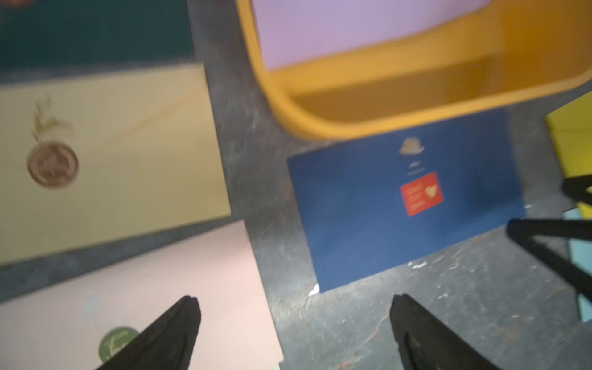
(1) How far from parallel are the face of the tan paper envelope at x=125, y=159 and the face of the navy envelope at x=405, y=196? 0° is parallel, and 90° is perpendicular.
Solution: 0°
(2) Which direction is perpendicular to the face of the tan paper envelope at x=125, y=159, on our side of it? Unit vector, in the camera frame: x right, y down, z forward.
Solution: [0.17, -0.01, -0.99]
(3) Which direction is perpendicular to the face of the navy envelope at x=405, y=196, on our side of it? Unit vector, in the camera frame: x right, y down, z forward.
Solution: [0.17, -0.01, -0.99]
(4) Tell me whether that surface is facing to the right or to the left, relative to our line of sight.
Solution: Right
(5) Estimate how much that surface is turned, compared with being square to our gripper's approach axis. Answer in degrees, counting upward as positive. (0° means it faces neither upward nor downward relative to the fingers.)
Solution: 27
